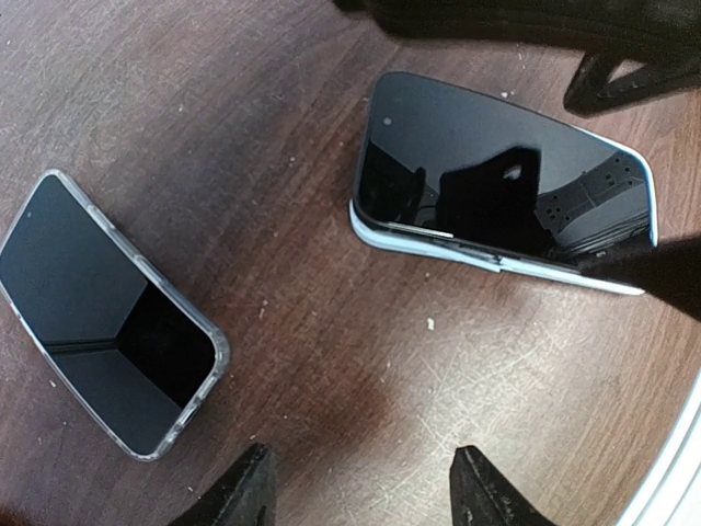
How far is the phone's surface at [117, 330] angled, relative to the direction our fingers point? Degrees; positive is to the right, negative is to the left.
2
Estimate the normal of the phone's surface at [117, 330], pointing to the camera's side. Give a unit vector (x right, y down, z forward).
[-0.01, -0.15, -0.99]
